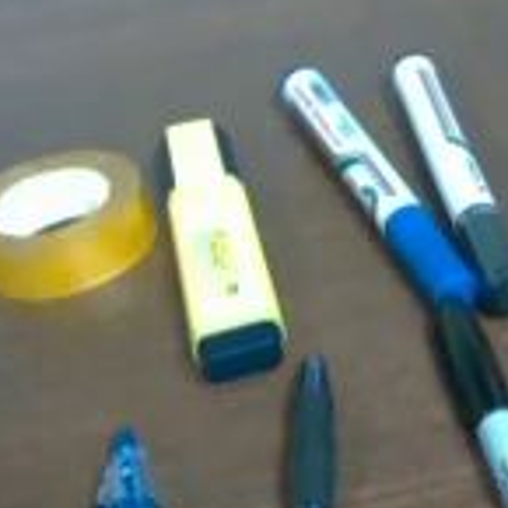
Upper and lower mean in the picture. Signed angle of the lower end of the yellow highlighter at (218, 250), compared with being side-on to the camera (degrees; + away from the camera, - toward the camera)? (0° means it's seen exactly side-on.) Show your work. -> Ends: lower (245, 376); upper (191, 121)
Axis, upper to lower (right, down, forward): (0.15, 0.63, -0.77)
Result: -51
